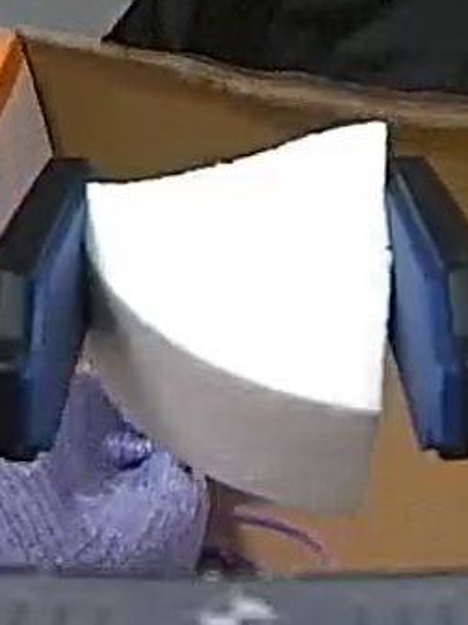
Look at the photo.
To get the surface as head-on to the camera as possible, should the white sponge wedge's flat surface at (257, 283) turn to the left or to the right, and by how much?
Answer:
0°
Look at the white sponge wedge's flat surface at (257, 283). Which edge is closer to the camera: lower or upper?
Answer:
Lower
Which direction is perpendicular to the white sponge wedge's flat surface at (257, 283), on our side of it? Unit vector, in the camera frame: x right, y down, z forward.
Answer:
(-0.01, -0.56, -0.83)
